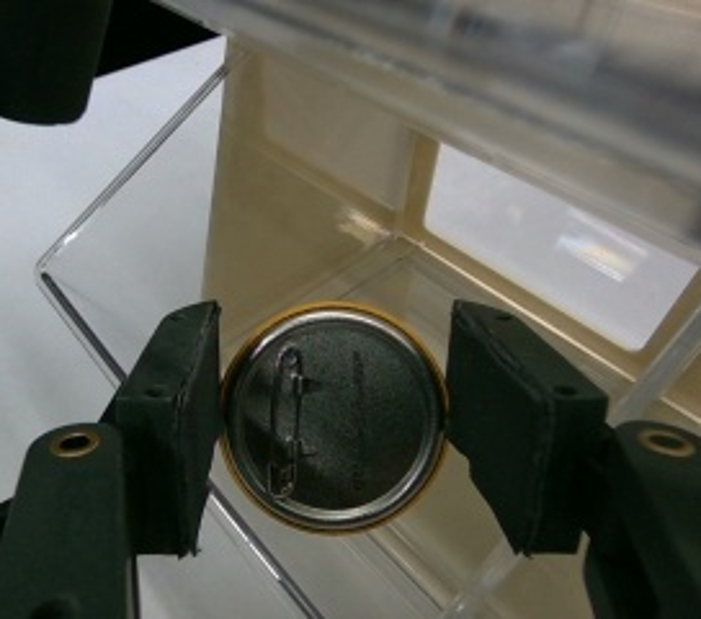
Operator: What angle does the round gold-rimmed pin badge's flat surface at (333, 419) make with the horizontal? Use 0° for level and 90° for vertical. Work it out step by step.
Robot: Normal (right, down, forward): [0.04, -0.03, -1.00]
Up: [0.06, -0.69, -0.72]
Result: 42°
